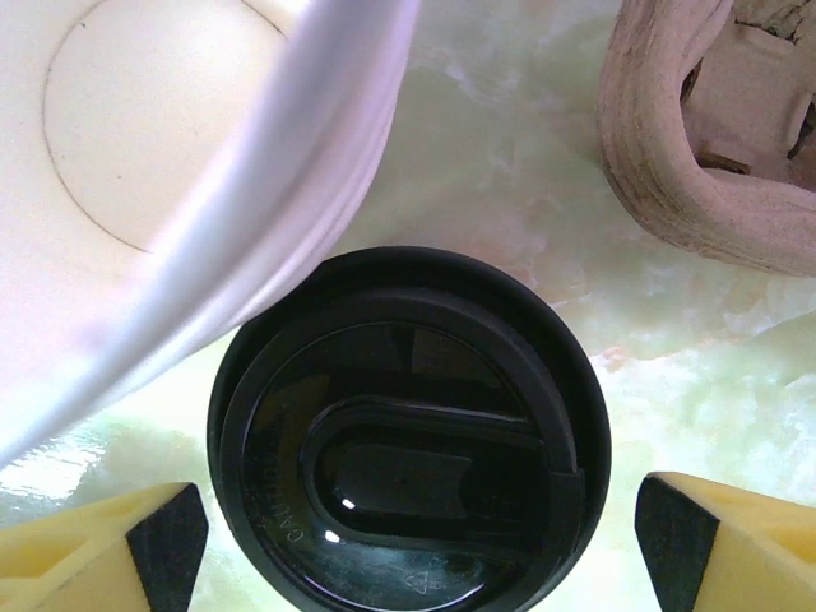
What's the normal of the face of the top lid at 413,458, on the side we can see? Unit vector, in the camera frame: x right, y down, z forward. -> (-0.10, 0.12, -0.99)
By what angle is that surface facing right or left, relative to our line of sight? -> 5° left
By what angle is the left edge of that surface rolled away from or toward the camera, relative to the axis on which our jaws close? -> 5° away
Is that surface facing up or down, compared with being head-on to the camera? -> Down
